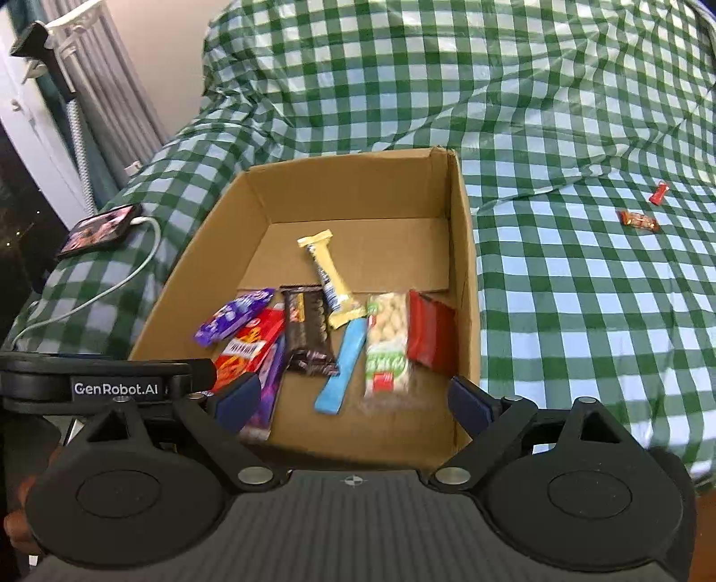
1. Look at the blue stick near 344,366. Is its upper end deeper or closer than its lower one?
deeper
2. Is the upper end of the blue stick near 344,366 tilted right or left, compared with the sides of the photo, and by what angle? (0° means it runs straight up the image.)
20° right
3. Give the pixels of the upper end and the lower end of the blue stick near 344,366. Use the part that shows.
362,317 and 326,415
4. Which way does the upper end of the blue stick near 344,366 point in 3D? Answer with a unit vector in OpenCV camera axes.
x=0.29, y=-0.74, z=0.61
